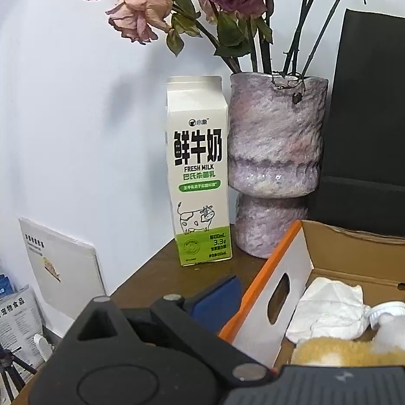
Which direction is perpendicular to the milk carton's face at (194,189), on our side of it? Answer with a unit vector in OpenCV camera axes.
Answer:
(0.17, 0.34, -0.93)
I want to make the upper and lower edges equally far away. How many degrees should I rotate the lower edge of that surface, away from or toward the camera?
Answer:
turn it toward the camera by 18°
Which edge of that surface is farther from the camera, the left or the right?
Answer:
right
